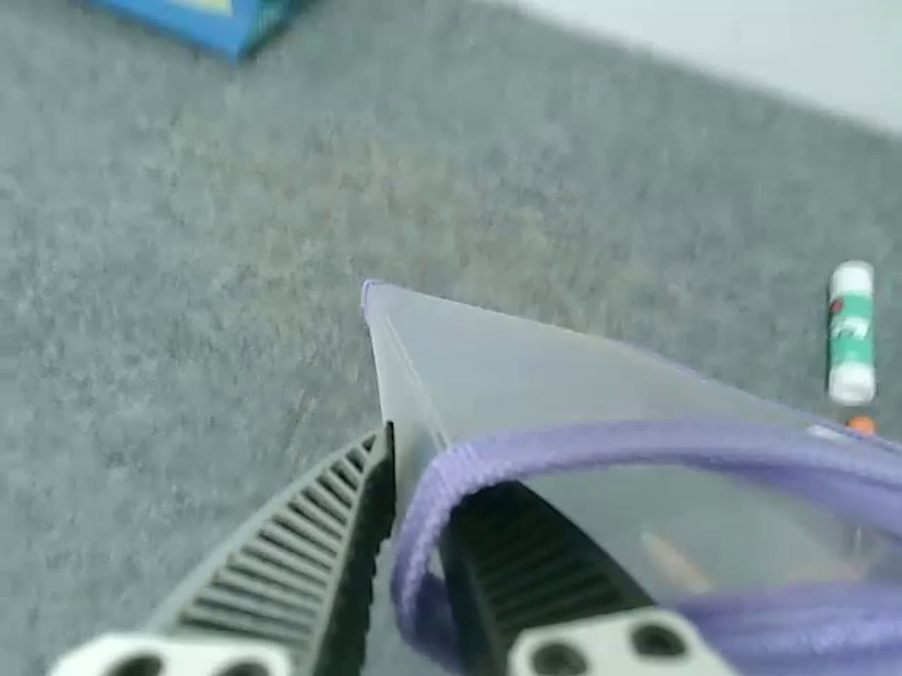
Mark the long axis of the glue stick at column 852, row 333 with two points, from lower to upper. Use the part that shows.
column 851, row 405 and column 852, row 261
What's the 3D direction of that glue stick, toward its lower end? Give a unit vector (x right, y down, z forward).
[-0.35, 0.76, -0.55]
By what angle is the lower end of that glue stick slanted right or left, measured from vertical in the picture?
1° left.
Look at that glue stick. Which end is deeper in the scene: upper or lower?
Upper.
